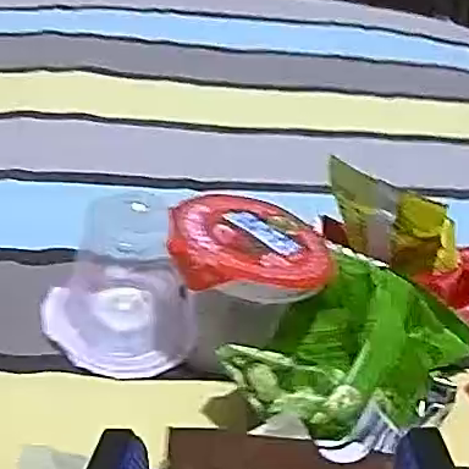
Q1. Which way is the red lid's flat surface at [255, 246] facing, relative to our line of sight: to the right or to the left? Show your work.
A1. Normal (right, down, forward): (0.27, -0.83, -0.48)
Result: right

